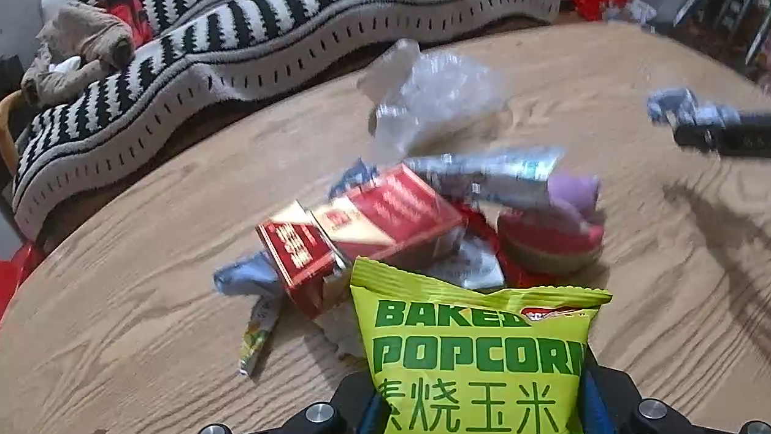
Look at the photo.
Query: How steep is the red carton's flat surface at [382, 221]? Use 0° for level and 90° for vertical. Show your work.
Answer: Normal (right, down, forward): x=0.02, y=-0.74, z=-0.67
Up: x=-0.17, y=-0.69, z=-0.71
Result: 12 degrees.
